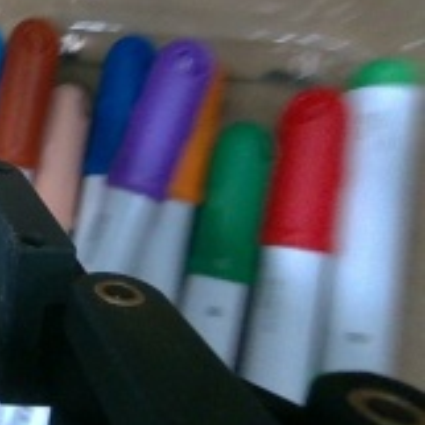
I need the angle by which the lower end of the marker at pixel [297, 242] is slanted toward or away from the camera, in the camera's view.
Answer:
7° toward
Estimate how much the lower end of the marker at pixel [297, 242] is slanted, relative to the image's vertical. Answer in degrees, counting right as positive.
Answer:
-8
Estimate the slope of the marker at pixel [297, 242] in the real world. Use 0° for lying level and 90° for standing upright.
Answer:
0°
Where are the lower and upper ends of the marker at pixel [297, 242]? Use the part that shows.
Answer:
[275, 396] and [319, 88]
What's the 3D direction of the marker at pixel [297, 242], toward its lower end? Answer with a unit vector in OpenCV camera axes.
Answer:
[-0.15, 0.98, -0.15]
